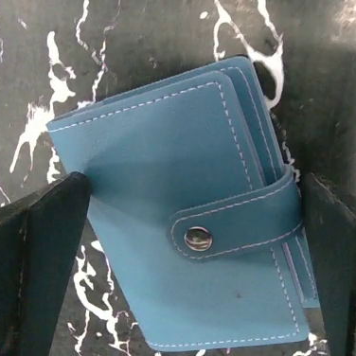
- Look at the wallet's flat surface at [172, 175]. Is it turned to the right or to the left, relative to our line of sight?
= Left
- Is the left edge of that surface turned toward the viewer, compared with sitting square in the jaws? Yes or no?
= No
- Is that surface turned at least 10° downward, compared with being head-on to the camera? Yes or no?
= Yes
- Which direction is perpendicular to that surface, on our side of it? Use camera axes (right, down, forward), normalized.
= (-0.30, 0.40, -0.86)
